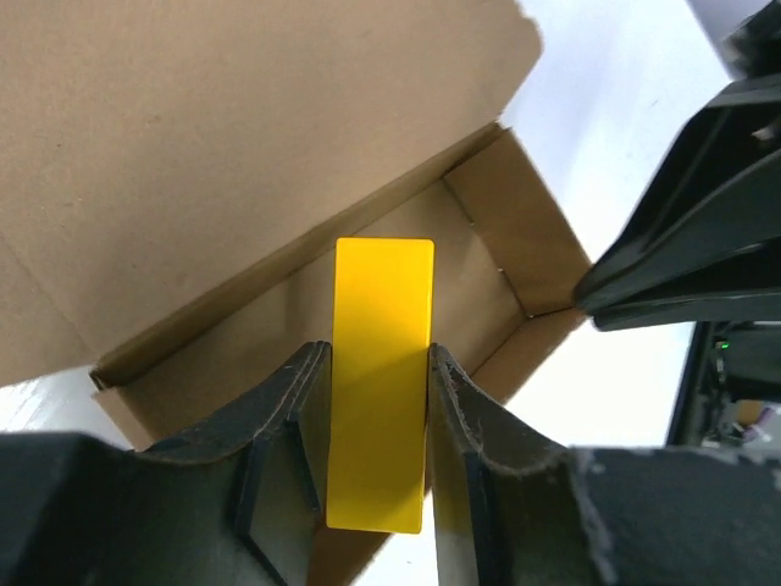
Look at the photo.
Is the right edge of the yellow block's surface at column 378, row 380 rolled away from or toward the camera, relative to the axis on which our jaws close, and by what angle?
0°
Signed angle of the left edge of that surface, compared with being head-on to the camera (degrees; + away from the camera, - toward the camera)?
3
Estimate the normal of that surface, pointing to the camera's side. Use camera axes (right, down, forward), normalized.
(-0.02, -0.03, -1.00)
